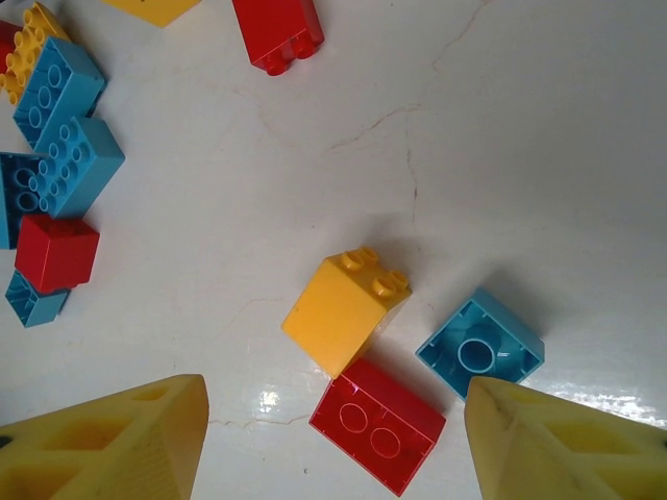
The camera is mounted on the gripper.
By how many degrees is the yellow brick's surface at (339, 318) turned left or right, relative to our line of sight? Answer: 27° left
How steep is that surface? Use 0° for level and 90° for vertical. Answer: 0°
